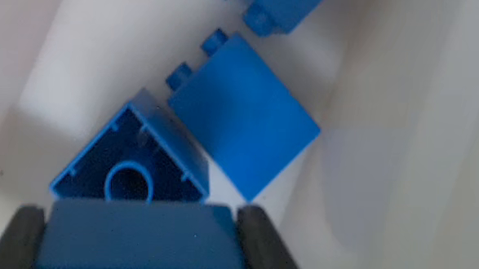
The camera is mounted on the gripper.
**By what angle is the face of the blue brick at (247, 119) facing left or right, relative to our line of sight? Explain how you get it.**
Normal (right, down, forward): (0.06, 0.19, -0.98)
Result: 4° right.

